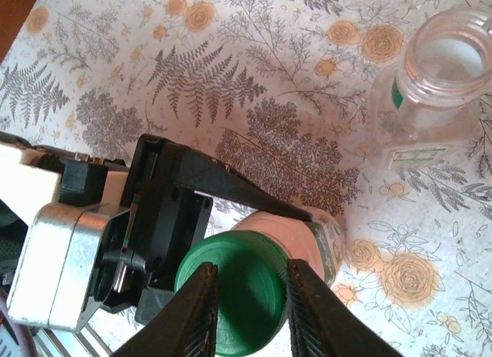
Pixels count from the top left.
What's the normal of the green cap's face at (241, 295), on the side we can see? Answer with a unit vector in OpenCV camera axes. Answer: x=-0.30, y=-0.09, z=-0.95
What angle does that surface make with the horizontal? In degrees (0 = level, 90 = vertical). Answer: 2°
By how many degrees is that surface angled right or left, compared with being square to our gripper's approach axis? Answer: 20° left
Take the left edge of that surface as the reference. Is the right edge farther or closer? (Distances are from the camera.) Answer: Closer
